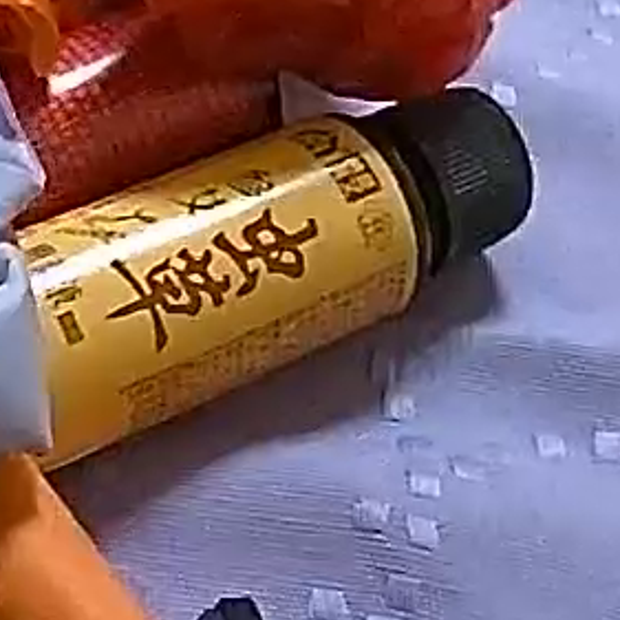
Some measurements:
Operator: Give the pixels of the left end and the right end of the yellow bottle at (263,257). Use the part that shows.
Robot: (5,379) and (518,132)
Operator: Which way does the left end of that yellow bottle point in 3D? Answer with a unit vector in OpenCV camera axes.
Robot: [-0.78, 0.39, -0.49]
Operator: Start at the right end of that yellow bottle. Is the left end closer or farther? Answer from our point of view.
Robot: closer
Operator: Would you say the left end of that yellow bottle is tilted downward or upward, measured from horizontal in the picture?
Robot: down
